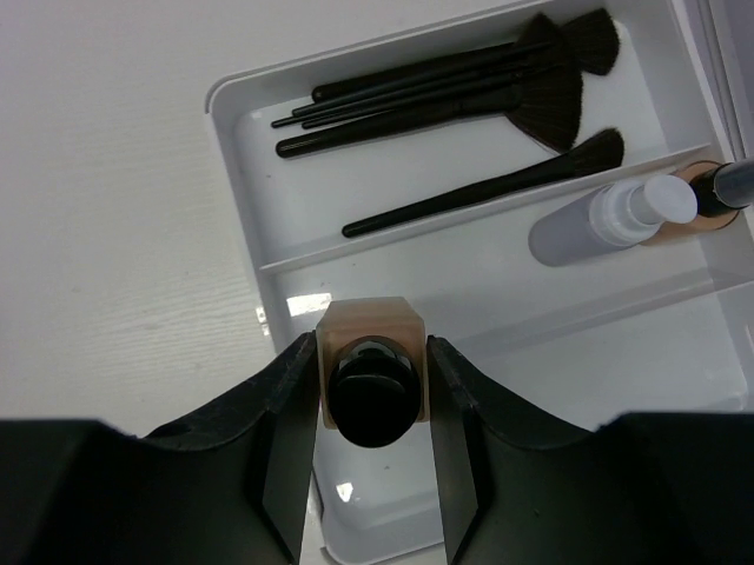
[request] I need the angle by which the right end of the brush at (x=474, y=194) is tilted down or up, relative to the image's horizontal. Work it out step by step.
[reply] Ends: right (x=625, y=149); left (x=342, y=233)
Result: 17 degrees up
